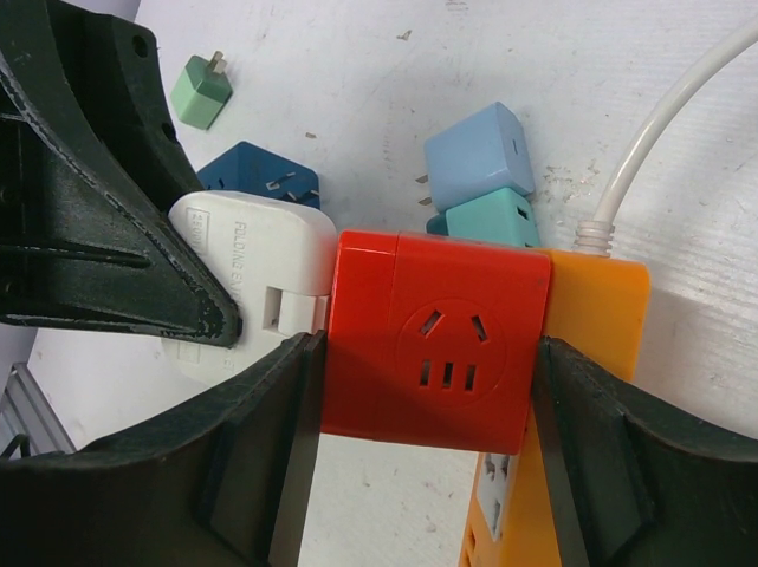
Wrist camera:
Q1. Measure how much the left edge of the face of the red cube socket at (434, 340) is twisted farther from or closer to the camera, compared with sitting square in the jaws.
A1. closer to the camera by 1°

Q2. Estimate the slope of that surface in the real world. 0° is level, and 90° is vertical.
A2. 40°

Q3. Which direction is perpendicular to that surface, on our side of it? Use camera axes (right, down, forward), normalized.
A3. [-0.09, 0.04, -1.00]

